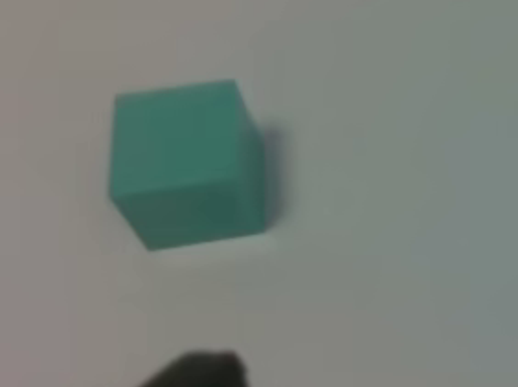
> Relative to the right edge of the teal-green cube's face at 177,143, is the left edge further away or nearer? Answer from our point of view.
Further away.
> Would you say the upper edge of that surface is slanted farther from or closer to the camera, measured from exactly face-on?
Farther from the camera.
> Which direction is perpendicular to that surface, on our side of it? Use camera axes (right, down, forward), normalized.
x=-0.18, y=-0.55, z=-0.82
